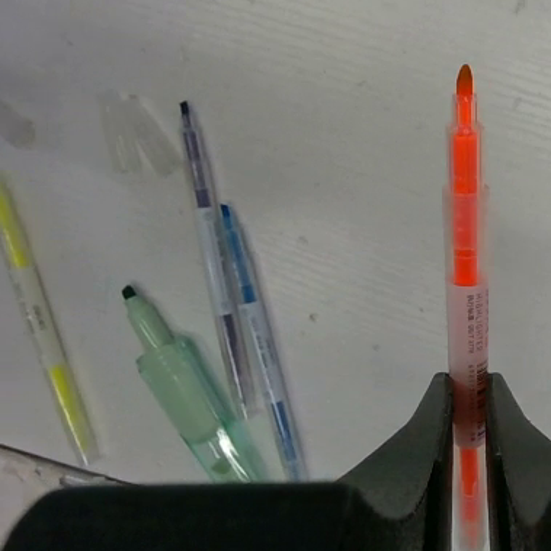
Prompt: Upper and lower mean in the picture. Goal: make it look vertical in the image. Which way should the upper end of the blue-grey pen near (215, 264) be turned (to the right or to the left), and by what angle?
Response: turn it right by 10 deg

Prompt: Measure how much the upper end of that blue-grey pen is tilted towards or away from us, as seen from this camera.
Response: towards by 5 deg

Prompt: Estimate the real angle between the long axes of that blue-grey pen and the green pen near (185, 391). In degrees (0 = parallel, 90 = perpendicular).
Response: 20 deg

